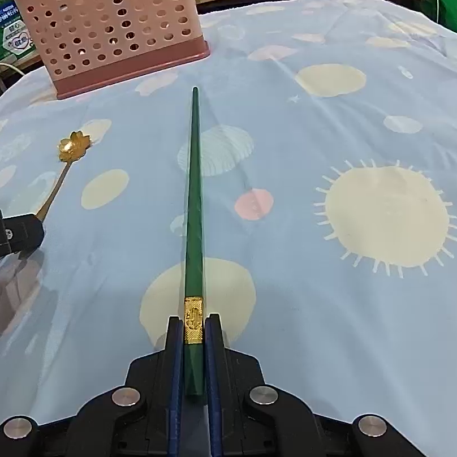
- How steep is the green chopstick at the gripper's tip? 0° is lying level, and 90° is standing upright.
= 2°
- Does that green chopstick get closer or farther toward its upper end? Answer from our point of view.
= farther
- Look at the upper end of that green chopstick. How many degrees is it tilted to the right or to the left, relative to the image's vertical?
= 1° right
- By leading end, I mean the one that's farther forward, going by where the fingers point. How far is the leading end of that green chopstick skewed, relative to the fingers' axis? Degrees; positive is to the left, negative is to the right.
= 0
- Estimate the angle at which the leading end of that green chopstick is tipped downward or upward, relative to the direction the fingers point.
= 32° up
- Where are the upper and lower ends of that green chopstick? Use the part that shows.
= <195, 87> and <192, 399>
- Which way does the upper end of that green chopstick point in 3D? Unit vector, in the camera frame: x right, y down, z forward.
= (-0.06, -0.70, 0.71)
